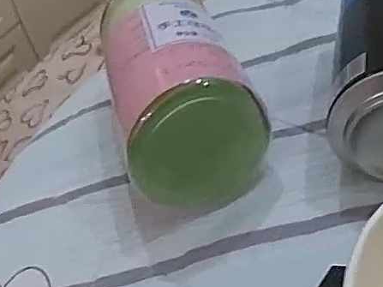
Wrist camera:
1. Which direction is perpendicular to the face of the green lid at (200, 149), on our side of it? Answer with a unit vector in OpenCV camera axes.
[0.24, 0.53, -0.81]
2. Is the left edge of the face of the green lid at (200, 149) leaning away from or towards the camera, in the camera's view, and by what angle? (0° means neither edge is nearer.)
18 deg towards the camera.
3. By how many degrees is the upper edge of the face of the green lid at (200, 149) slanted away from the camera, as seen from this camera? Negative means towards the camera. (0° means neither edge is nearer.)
-34
